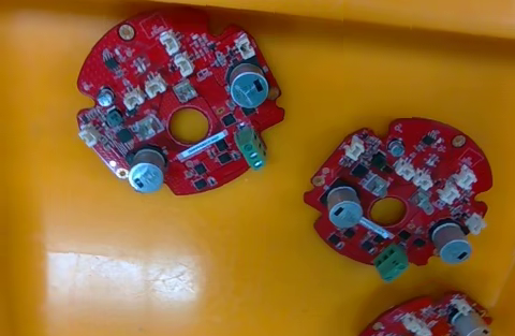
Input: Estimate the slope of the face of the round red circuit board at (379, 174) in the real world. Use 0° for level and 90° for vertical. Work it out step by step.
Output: Normal (right, down, forward): (-0.03, 0.51, -0.86)
Up: (0.05, 0.39, -0.92)
Result: 9 degrees
